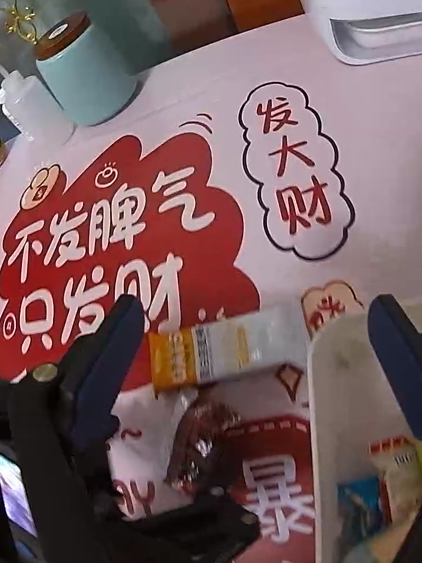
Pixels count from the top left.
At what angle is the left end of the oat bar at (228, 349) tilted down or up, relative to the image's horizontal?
16° down.
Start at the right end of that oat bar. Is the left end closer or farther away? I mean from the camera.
Farther away.
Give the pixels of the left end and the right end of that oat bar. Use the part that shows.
(147, 370) and (308, 323)
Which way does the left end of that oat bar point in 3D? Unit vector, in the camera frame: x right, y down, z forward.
x=-0.92, y=0.31, z=0.23
